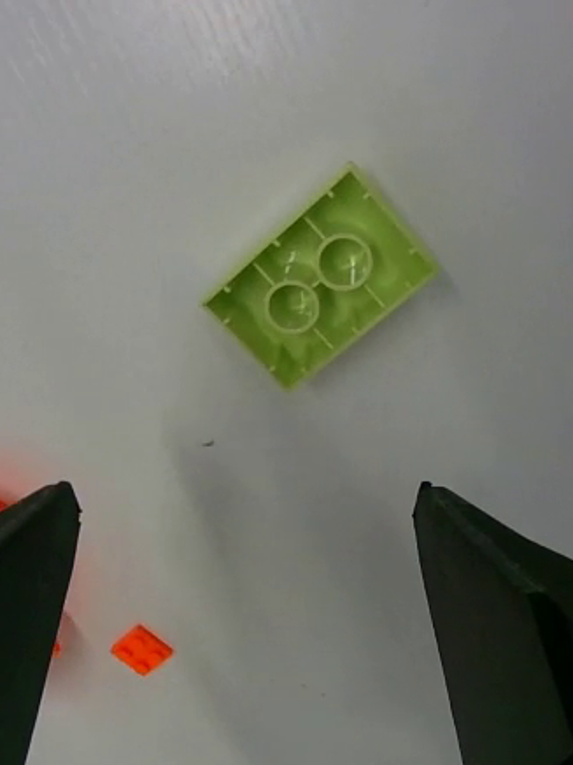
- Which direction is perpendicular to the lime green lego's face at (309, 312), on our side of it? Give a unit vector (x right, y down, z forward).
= (-0.08, 0.33, -0.94)
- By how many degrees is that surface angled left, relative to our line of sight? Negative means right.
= 3
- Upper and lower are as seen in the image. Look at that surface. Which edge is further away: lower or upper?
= Lower.
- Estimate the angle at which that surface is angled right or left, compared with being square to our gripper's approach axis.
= Left by 6°.
